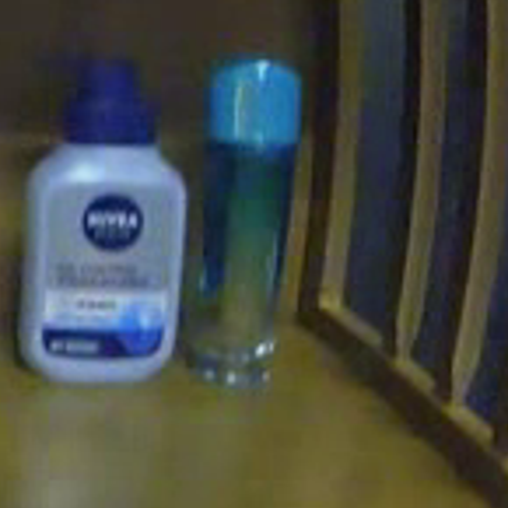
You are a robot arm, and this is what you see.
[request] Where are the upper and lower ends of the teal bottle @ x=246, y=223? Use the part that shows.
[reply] x=251, y=58 and x=227, y=386
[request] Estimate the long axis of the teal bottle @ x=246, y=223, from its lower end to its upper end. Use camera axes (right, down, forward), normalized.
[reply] (0.09, -0.94, -0.32)
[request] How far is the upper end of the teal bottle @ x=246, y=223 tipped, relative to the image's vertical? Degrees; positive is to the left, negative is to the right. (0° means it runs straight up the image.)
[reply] -4
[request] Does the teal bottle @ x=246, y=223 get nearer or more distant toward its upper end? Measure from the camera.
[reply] Nearer.
